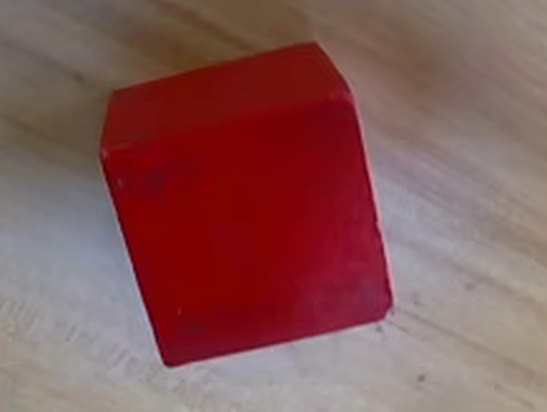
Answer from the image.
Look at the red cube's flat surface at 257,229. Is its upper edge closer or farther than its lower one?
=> Closer
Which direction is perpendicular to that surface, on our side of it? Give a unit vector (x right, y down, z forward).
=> x=0.07, y=0.32, z=-0.95
